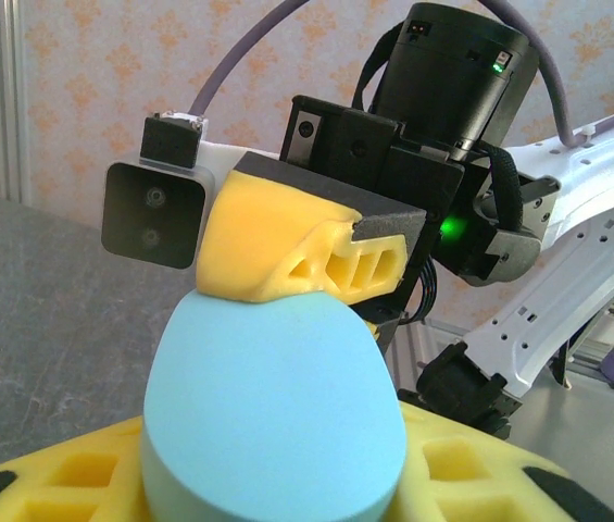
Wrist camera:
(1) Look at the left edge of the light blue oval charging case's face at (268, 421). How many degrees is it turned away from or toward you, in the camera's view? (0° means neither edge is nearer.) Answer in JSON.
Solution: {"direction": "toward", "degrees": 12}
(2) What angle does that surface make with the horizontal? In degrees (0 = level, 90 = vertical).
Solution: 5°
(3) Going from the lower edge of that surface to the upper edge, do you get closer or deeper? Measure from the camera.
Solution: deeper
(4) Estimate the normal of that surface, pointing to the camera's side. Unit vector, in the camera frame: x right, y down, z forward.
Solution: (0.21, -0.85, -0.48)
